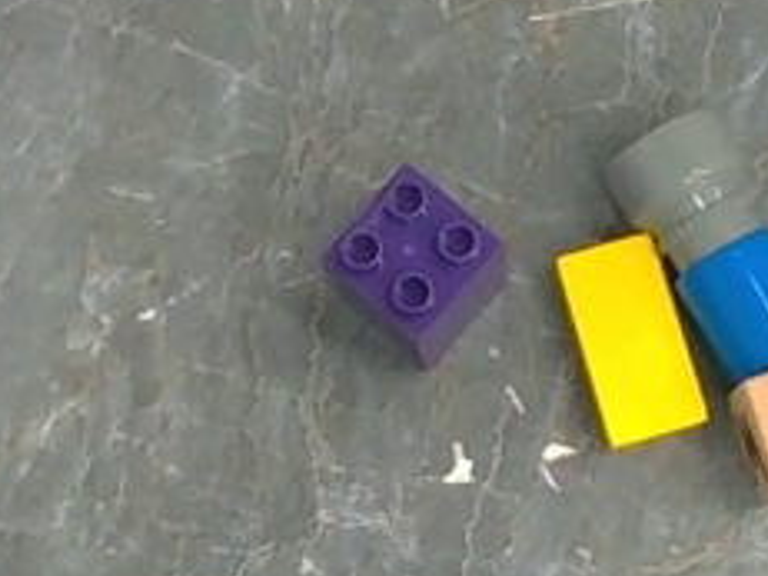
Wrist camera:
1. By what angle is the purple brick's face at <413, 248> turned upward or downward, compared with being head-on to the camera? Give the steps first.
Normal (right, down, forward): (-0.08, -0.19, -0.98)
Result: 12 degrees upward
